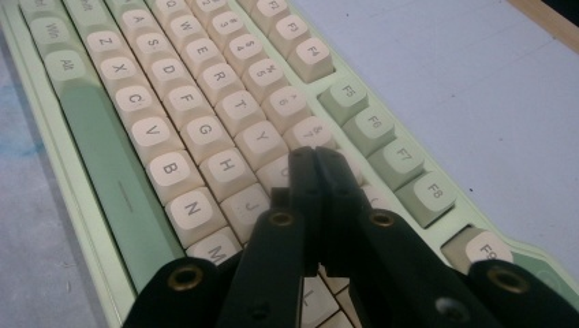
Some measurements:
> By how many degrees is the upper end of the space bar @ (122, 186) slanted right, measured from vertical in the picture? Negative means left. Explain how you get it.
Ends: upper (78, 86); lower (163, 278)
Result: -24
